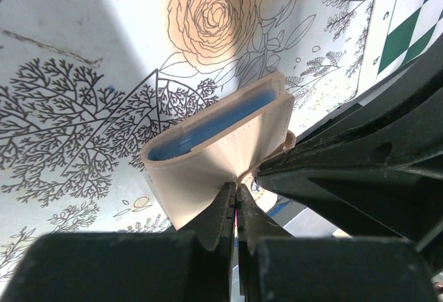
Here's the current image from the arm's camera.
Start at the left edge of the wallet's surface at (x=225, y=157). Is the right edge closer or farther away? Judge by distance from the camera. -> farther away
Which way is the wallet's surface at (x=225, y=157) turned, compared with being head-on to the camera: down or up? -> down
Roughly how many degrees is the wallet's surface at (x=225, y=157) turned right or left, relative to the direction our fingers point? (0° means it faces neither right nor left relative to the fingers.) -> 36° right
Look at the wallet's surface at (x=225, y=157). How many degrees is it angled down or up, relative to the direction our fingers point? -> 1° down
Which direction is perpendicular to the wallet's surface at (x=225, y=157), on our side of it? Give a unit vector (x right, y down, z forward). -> (0.56, 0.62, -0.55)
